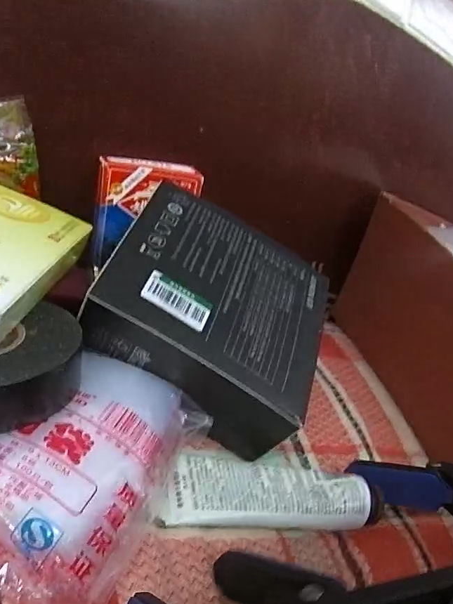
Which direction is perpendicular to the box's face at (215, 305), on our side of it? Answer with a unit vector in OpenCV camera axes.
(0.44, -0.60, -0.67)

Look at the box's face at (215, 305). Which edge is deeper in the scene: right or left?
right

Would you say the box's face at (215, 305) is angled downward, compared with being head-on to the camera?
nope

